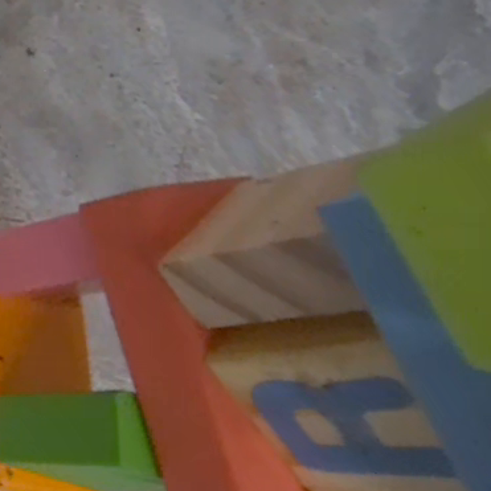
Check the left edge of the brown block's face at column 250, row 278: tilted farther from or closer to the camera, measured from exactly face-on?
farther
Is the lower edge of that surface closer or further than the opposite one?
further
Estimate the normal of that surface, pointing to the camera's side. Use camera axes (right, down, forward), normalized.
[-0.48, 0.45, -0.76]
